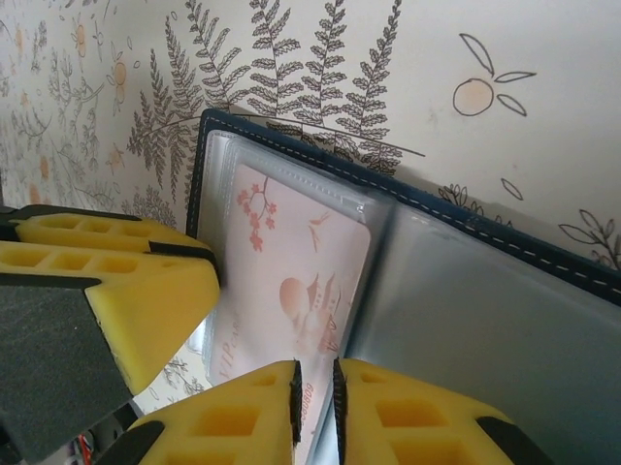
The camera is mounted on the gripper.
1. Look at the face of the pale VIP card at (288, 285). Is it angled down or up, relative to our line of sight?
Down.
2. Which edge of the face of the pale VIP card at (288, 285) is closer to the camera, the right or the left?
Right.
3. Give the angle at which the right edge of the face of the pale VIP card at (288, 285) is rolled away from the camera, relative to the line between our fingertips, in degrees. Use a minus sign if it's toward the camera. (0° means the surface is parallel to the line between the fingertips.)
-43
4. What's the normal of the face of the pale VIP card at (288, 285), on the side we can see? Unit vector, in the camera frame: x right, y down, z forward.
(-0.69, 0.13, -0.71)
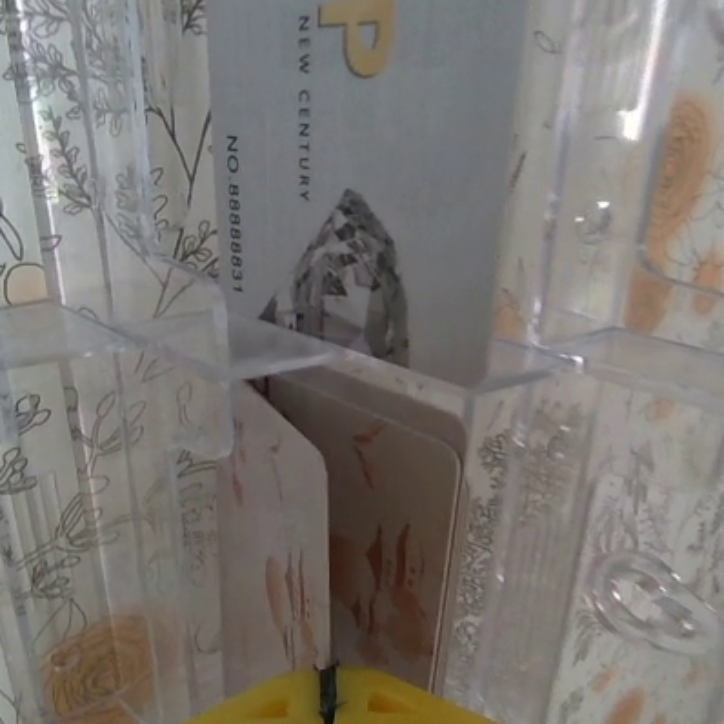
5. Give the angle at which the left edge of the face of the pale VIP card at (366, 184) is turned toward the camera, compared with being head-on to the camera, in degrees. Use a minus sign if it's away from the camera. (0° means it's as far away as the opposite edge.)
-44
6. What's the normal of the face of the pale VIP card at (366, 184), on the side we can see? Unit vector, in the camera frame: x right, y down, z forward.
(-0.70, 0.22, -0.68)
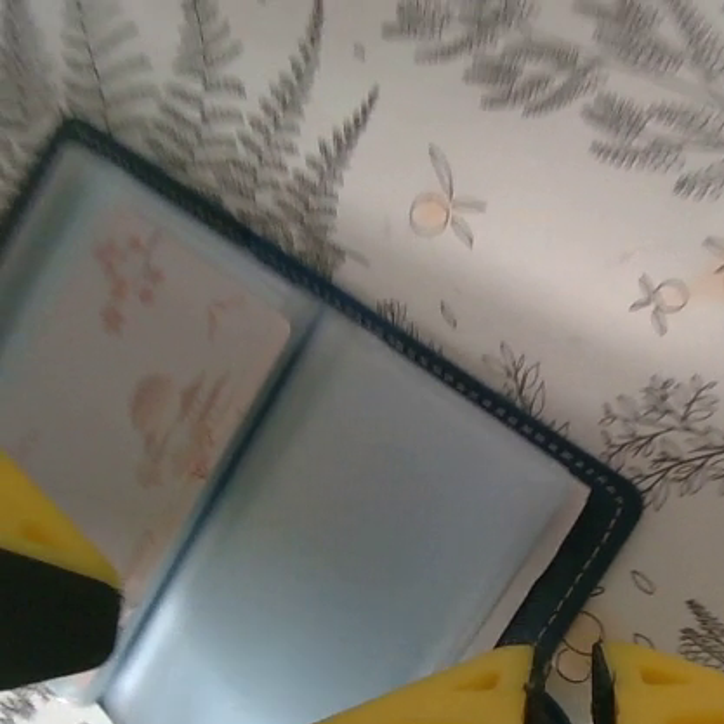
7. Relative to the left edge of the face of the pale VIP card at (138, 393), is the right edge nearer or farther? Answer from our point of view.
Nearer.
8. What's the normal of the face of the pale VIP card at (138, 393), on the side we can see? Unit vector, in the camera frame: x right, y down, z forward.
(-0.50, -0.14, -0.85)
